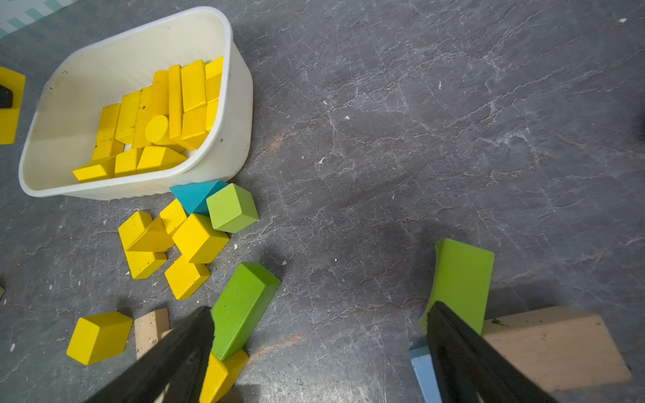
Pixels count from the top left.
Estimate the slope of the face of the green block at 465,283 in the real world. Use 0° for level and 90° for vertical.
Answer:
1°
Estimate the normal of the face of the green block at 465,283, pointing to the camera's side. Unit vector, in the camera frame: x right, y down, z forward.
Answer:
[-0.21, -0.26, -0.94]
